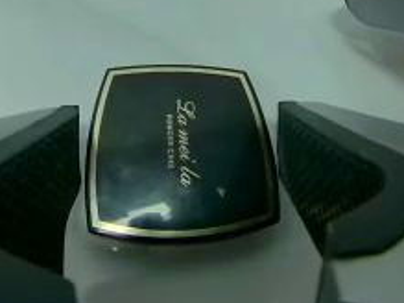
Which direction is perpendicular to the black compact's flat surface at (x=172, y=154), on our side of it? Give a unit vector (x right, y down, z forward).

(0.17, -0.16, -0.97)

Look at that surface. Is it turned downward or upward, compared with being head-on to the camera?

Upward

